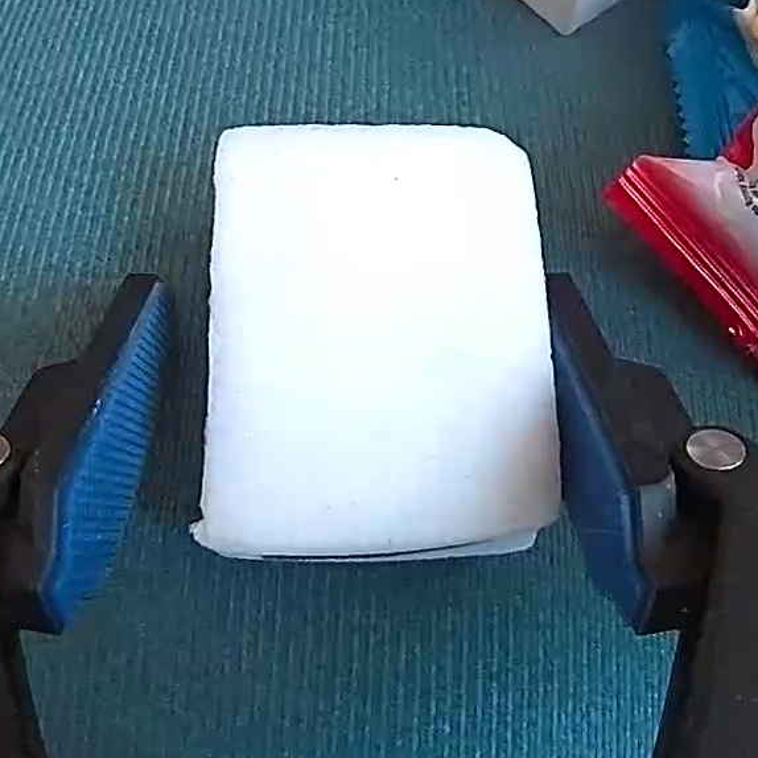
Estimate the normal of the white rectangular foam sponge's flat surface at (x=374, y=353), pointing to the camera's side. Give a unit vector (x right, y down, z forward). x=0.05, y=-0.18, z=-0.98
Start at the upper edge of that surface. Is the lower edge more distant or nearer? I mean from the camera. Nearer.
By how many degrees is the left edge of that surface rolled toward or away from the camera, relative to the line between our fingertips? 1 degree toward the camera.
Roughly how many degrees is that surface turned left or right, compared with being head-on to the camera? 3 degrees right.
